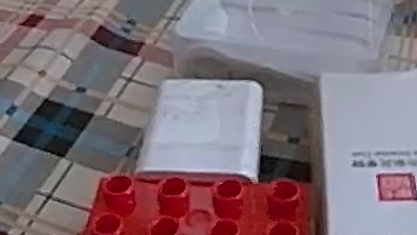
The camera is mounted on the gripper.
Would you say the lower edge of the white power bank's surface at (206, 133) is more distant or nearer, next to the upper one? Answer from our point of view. Nearer
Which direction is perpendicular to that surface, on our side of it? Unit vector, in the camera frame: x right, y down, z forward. (-0.03, -0.78, -0.63)
